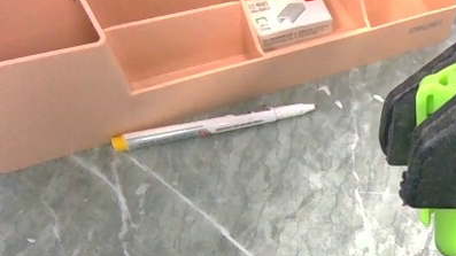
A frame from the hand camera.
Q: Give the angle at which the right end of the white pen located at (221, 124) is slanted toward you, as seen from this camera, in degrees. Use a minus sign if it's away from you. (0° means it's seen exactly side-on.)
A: -2
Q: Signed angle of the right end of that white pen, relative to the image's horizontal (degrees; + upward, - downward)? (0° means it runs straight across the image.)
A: 10
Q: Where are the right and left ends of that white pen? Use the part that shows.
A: (315, 107) and (112, 144)
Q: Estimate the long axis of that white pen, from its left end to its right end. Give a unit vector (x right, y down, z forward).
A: x=0.97, y=-0.24, z=0.05
